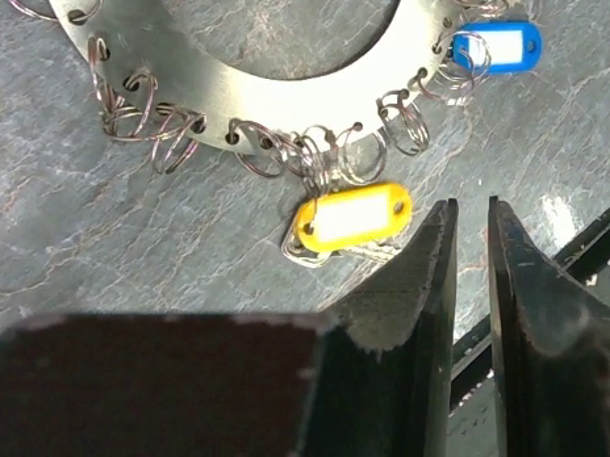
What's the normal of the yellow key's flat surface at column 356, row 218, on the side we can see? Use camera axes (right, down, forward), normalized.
x=0.38, y=0.24, z=-0.89
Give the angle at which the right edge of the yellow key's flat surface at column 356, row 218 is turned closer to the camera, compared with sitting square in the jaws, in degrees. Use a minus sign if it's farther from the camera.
-39
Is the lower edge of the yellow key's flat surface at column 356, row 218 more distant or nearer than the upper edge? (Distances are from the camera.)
more distant
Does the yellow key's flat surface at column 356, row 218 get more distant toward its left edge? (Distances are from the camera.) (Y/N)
N
